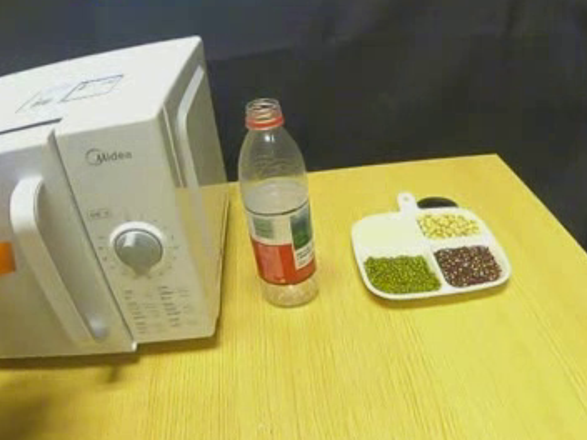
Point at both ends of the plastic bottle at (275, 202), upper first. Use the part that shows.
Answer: (260, 98) and (291, 306)
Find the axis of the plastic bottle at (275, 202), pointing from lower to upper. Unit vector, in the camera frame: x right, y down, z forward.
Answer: [-0.11, -0.90, -0.41]
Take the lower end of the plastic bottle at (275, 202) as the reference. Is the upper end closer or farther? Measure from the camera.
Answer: Closer.
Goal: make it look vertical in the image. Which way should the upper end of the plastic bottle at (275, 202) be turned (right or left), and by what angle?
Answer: Turn it 8° right.
